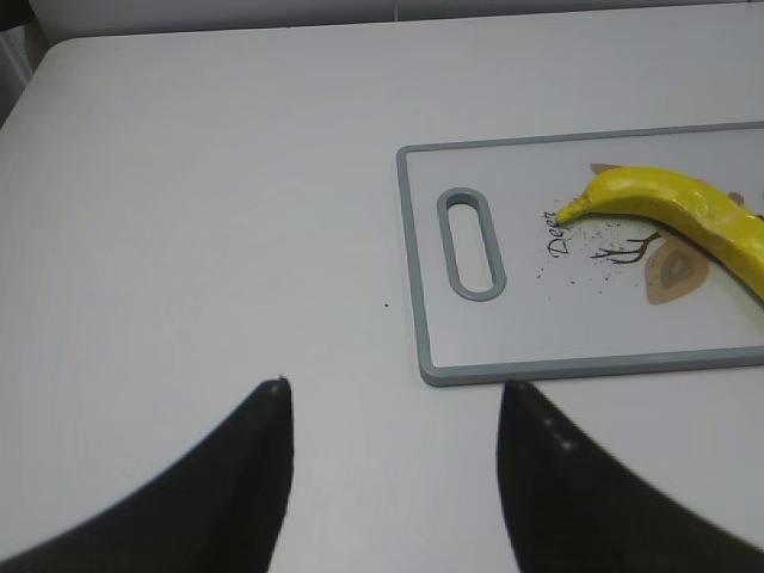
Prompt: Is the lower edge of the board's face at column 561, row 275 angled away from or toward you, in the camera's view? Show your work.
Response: Normal (right, down, forward): x=-0.04, y=-0.60, z=-0.80
Result: Toward

